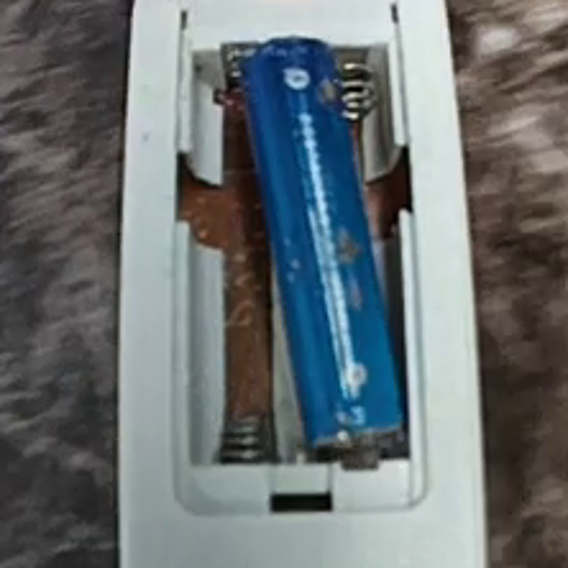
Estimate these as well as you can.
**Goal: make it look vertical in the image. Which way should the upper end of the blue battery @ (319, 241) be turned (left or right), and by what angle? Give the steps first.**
Ends: upper (283, 37); lower (354, 444)
Result: turn it right by 10°

